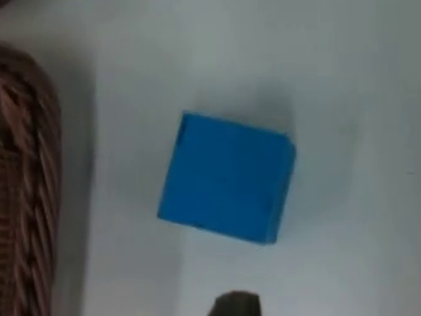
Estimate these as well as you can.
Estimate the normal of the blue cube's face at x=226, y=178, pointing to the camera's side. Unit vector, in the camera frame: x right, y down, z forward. (-0.15, -0.14, -0.98)
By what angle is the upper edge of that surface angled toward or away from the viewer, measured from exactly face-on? 7° away from the viewer
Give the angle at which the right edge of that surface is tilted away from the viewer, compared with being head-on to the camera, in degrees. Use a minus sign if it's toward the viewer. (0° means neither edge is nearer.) -7
